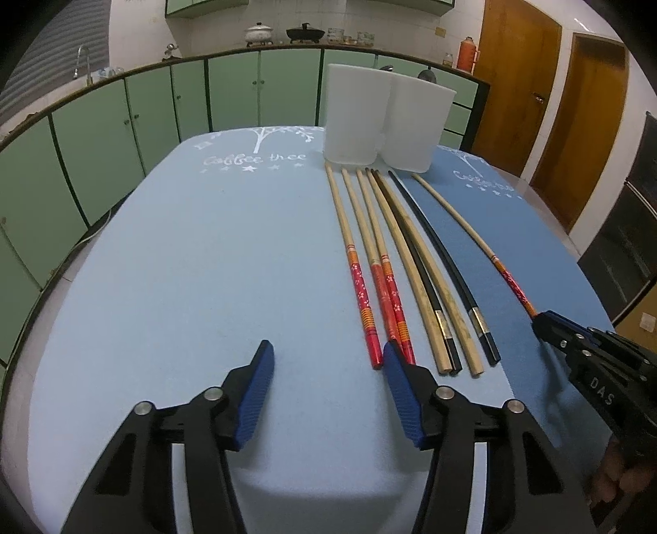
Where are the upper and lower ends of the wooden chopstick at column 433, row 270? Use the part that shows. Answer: column 374, row 171 and column 480, row 375
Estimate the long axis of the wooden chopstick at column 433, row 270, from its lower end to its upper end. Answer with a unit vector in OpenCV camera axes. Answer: x=-0.14, y=-0.72, z=0.68
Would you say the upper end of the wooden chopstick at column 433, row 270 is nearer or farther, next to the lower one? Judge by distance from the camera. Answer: Farther
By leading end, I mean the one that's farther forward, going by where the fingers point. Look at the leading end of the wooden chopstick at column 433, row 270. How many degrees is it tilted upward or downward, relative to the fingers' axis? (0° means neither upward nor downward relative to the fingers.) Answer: 34 degrees up
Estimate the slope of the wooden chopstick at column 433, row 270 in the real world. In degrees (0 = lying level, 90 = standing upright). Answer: 1 degree
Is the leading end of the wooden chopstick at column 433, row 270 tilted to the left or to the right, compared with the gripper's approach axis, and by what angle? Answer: 10 degrees left
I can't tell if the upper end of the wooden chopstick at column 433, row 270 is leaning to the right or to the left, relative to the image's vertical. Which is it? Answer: Left
